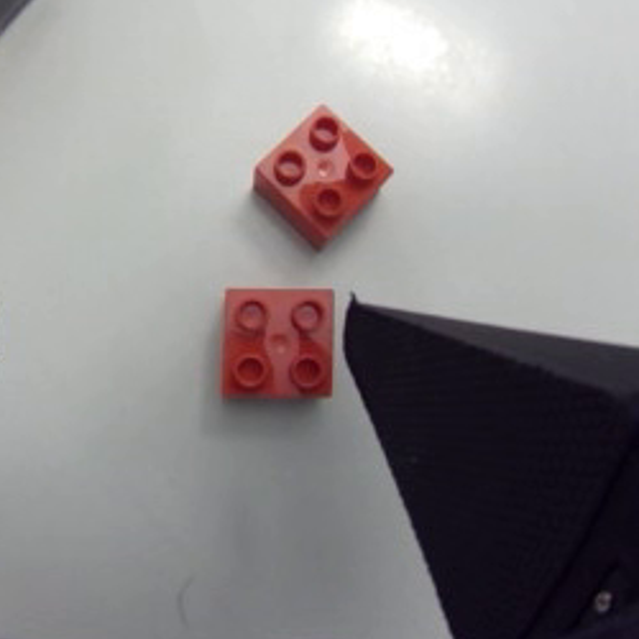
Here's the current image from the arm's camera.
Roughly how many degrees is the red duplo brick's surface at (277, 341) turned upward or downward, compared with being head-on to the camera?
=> 3° up.
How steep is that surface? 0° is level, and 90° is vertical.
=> 1°.
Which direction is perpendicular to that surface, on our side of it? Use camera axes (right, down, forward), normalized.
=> (0.14, -0.08, -0.99)
